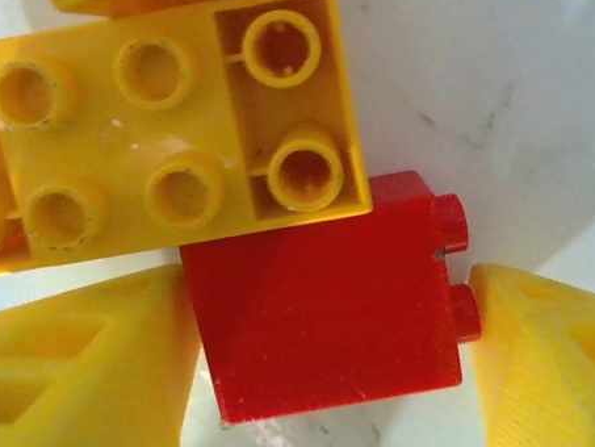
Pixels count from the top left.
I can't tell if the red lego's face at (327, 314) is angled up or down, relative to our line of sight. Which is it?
down
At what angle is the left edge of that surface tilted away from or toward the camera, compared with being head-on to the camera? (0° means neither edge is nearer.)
3 degrees away from the camera
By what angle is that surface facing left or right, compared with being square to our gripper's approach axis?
1 degree left
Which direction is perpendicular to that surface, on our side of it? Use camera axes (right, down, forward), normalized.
[-0.09, 0.33, -0.94]
